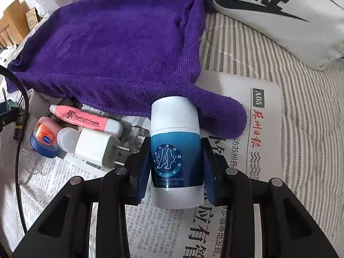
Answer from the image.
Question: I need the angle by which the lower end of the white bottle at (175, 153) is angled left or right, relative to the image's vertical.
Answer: 2 degrees right

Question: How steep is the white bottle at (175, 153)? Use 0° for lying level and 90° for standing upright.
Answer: 2 degrees

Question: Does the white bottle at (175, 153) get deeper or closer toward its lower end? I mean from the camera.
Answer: closer

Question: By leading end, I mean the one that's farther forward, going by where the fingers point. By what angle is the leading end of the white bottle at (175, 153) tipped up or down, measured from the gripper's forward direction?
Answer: 45 degrees up

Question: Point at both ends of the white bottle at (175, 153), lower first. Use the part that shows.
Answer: (177, 209) and (174, 96)

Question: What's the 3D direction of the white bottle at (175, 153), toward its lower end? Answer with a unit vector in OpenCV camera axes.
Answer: [0.02, 0.94, -0.34]

